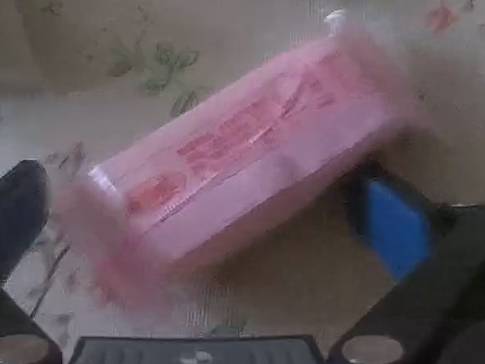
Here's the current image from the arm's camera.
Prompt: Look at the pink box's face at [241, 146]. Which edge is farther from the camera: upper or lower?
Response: Upper

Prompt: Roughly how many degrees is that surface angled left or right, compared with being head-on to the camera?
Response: 3° left

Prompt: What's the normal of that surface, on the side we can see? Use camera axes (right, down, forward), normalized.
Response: [-0.05, -0.28, -0.96]

